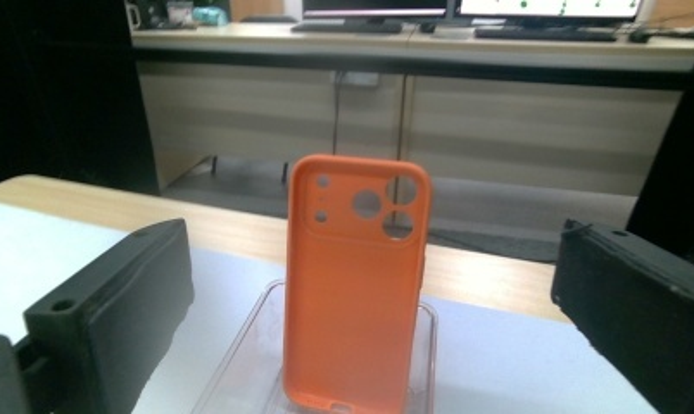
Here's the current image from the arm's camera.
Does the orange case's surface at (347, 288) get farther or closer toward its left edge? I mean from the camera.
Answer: farther
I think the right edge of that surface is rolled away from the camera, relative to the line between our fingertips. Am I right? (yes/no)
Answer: no
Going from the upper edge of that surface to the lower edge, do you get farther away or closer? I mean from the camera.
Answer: farther away
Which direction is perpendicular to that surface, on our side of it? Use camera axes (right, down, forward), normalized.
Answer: [-0.18, 0.19, -0.96]
